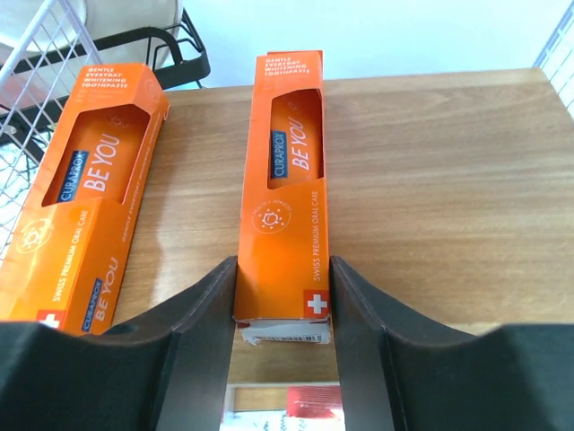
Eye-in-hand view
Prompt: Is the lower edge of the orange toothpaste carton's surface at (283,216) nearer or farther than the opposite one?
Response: Nearer.

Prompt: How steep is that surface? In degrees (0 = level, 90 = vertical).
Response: 1°.

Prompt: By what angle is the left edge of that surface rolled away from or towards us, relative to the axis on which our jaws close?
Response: 4° away from us.

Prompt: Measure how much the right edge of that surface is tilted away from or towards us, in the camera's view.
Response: 5° towards us.

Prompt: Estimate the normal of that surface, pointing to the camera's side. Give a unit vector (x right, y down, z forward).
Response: [-0.07, -0.54, -0.84]

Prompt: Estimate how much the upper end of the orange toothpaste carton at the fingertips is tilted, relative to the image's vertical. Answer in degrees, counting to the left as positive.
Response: -1

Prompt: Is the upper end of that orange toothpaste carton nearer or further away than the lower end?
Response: Further away.

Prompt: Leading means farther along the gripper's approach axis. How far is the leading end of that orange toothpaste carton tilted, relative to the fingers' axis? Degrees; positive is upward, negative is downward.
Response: 6

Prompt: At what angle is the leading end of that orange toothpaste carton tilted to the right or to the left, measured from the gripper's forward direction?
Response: 0°.

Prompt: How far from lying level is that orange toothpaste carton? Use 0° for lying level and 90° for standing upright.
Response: 3°.

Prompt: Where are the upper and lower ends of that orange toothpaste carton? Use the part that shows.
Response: (285,50) and (282,344)

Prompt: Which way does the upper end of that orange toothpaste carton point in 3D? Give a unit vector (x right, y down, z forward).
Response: [0.00, -0.82, 0.57]

